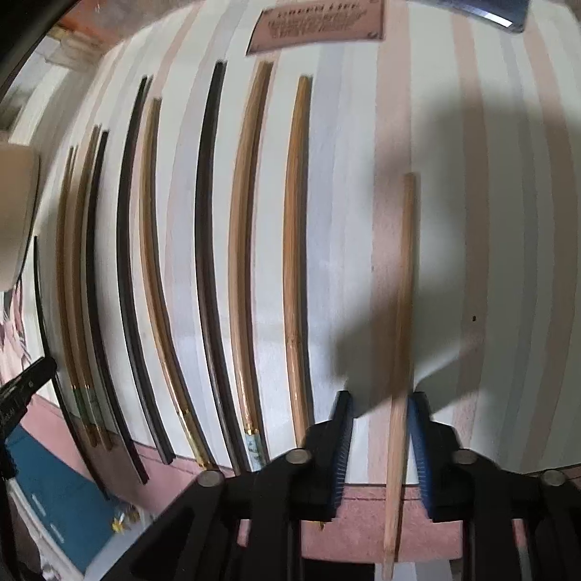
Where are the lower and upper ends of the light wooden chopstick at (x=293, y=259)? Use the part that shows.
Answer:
(x=304, y=445) and (x=307, y=75)
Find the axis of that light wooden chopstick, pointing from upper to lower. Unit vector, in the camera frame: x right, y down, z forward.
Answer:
[0.03, 1.00, 0.04]
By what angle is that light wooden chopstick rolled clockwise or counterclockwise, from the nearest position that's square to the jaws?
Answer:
0 degrees
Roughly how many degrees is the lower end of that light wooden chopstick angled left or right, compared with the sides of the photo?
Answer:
0 degrees
